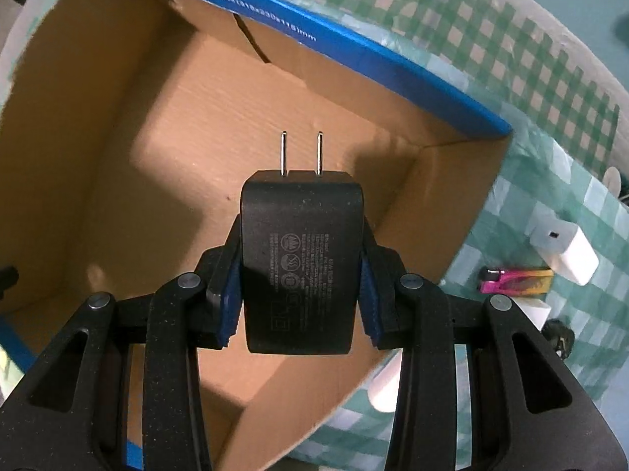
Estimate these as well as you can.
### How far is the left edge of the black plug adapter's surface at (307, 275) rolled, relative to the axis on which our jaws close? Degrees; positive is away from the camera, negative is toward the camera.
0

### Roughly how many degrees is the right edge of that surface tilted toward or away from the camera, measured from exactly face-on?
2° away from the camera.

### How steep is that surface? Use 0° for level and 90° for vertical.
5°.

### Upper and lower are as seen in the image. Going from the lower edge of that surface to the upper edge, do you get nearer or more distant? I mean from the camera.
Nearer.

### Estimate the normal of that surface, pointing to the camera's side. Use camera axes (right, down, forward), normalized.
(0.05, 0.26, -0.96)

